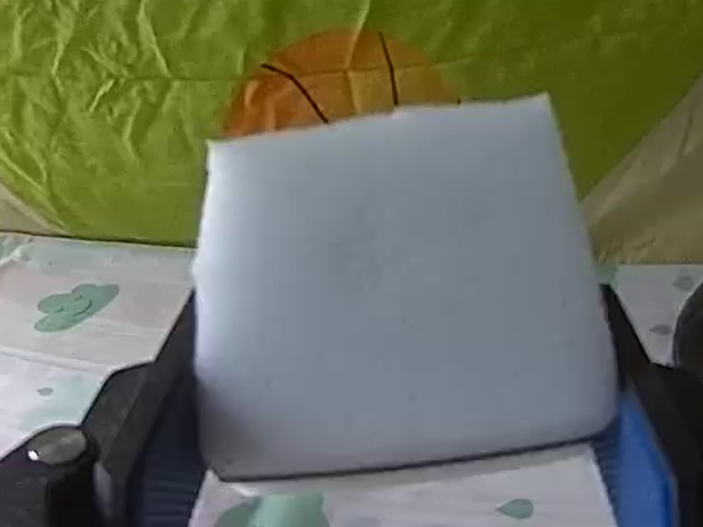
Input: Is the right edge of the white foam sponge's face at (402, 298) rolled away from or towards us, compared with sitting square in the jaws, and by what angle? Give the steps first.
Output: Normal (right, down, forward): x=-0.11, y=-0.44, z=-0.89
Line between the fingertips: x=1.00, y=0.01, z=-0.05
Result: towards us by 4°
